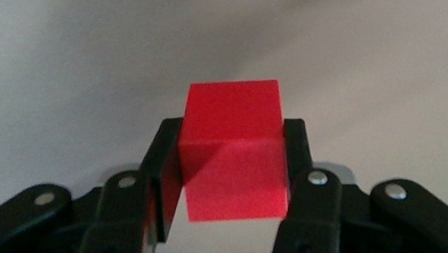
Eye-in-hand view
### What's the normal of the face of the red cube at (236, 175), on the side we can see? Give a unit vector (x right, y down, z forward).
(-0.06, 0.53, -0.85)

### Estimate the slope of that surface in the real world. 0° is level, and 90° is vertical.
19°

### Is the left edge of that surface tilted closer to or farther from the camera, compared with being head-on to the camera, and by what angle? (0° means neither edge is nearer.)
farther from the camera by 3°

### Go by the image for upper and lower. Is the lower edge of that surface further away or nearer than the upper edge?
further away

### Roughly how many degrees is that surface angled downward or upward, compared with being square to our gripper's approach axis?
downward by 7°

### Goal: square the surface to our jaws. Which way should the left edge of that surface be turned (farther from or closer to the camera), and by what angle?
0°

